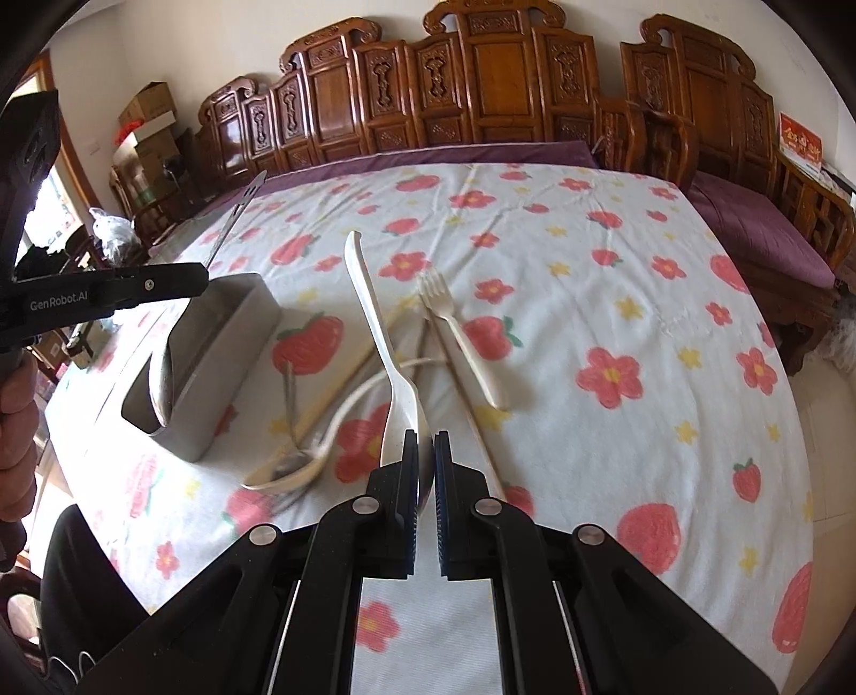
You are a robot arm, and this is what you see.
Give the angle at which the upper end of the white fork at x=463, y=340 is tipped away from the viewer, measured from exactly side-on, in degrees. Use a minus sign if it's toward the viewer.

45

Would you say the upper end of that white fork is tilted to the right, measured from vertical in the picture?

no

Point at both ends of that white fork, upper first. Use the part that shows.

x=421, y=271 and x=504, y=410

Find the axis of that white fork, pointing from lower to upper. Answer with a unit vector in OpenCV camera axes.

x=-0.31, y=-0.66, z=0.69

